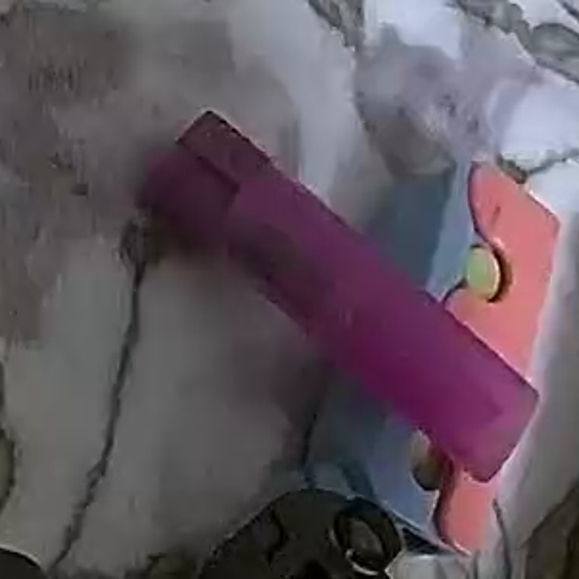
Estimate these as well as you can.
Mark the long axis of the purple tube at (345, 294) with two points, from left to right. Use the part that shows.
(167, 141) and (513, 453)
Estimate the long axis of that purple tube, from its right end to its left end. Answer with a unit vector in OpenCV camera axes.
x=-0.76, y=-0.64, z=-0.08
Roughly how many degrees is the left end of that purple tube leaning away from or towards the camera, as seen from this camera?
towards by 7 degrees
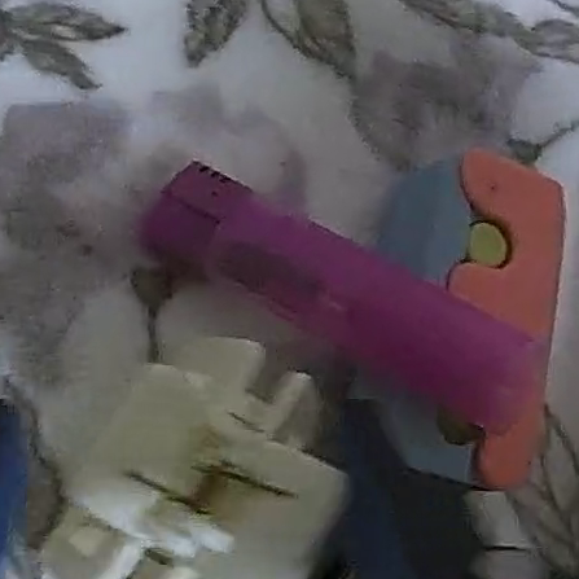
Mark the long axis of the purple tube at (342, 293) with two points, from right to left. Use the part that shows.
(529, 392) and (154, 195)
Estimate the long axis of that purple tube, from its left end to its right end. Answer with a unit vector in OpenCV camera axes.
x=0.87, y=0.47, z=-0.14
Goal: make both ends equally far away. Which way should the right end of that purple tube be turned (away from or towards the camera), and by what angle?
turn it away from the camera by 5 degrees
